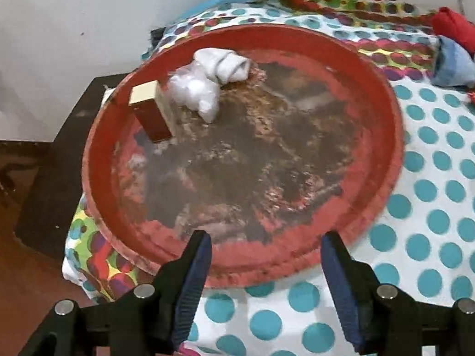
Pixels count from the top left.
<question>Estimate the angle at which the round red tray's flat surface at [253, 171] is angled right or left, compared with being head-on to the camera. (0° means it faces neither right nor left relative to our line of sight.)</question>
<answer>left by 10°</answer>
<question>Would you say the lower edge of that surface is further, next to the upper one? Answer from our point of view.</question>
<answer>no</answer>
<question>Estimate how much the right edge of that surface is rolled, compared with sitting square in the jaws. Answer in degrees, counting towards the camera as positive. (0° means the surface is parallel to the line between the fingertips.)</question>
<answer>7</answer>
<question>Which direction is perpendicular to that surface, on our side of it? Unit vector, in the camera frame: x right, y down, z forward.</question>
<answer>x=-0.19, y=-0.51, z=-0.84</answer>
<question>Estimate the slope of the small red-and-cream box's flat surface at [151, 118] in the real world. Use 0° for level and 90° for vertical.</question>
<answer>90°</answer>
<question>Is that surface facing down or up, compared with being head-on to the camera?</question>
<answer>down</answer>
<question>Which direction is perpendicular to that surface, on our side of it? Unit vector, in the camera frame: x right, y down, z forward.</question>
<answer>x=0.12, y=0.84, z=-0.53</answer>
